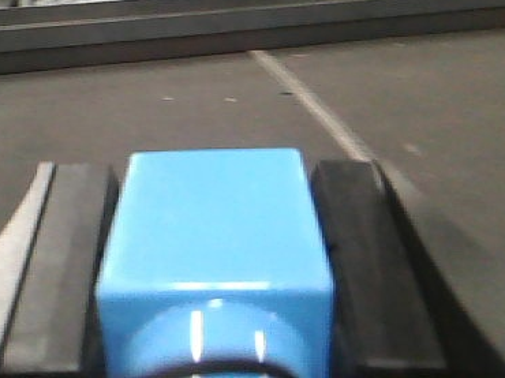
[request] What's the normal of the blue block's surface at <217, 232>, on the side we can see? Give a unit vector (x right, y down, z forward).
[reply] [0.06, -0.83, -0.56]
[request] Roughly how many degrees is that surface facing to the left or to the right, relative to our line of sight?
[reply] 3° to the right
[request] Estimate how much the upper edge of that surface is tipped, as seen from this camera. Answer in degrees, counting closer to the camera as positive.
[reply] -52
